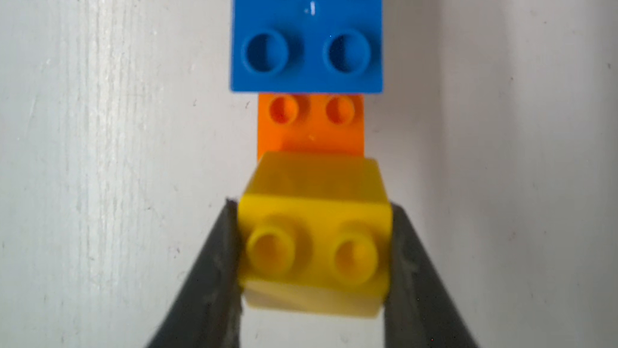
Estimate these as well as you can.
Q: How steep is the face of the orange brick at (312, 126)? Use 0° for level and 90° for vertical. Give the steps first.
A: Normal (right, down, forward): x=-0.05, y=0.34, z=-0.94
Up: x=-0.02, y=0.27, z=-0.96
Result: 5°
